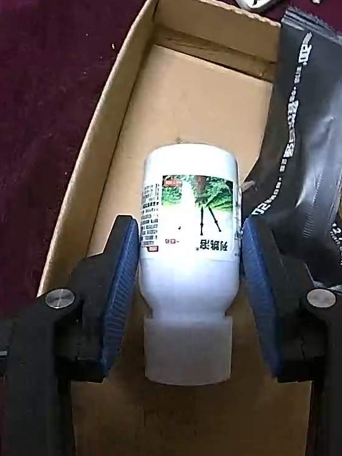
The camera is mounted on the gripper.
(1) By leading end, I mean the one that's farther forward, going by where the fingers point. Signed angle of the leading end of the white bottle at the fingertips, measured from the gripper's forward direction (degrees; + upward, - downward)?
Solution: 57
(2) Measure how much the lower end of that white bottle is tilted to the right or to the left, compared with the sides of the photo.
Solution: 1 degree to the right
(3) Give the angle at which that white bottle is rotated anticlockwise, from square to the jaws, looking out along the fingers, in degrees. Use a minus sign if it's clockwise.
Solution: 2
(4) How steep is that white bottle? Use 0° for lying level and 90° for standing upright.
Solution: 13 degrees
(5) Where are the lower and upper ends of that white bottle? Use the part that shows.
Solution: [192, 385] and [187, 143]
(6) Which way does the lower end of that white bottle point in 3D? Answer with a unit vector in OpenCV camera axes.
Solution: [0.01, 1.00, -0.06]
